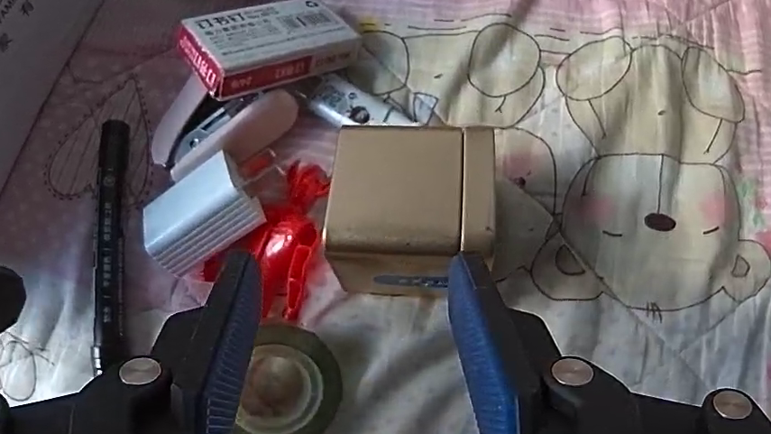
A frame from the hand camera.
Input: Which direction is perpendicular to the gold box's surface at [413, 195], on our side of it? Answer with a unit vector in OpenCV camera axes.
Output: [-0.07, -0.31, -0.95]
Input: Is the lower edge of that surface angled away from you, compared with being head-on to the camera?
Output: no
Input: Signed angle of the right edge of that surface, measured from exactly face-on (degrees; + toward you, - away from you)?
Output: 1
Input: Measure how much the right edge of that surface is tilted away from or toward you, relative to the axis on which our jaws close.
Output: 8° toward
